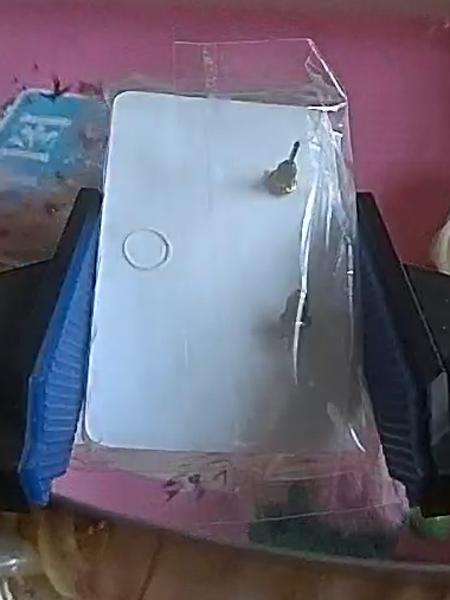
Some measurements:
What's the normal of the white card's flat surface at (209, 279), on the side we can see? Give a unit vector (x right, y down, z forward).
x=-0.02, y=-0.38, z=-0.92

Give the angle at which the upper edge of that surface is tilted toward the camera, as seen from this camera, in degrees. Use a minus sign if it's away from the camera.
-24

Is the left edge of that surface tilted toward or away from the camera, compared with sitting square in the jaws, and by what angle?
2 degrees away from the camera

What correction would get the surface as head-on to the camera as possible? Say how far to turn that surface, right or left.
turn it 3 degrees right

